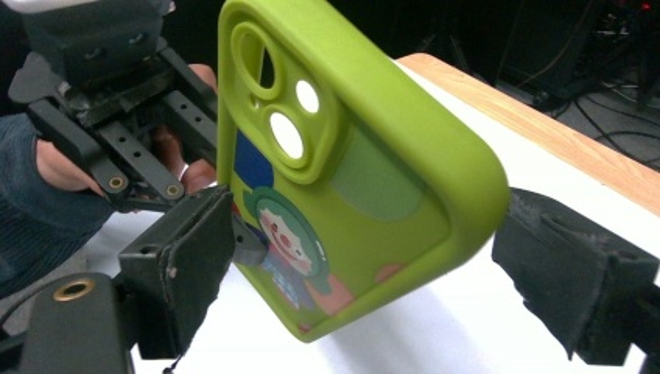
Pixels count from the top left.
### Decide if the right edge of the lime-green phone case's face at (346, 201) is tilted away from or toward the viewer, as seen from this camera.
Toward.

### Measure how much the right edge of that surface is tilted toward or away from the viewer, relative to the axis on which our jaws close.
41° toward.

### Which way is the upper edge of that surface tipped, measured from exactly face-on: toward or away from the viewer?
Toward.

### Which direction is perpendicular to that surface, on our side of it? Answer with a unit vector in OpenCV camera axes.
x=-0.66, y=0.52, z=-0.54

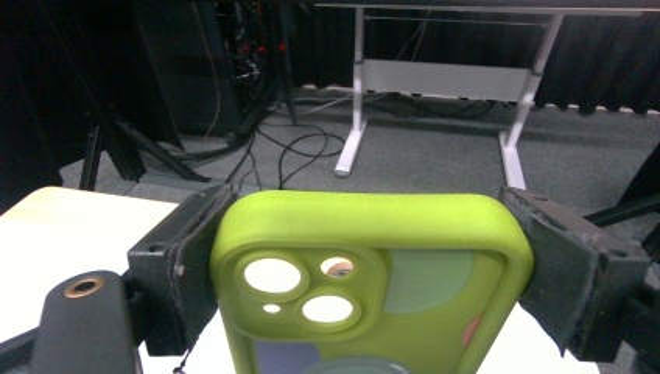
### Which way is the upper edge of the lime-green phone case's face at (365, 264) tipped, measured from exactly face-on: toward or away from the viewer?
Toward.

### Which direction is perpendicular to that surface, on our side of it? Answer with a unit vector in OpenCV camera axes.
x=0.04, y=0.52, z=-0.85

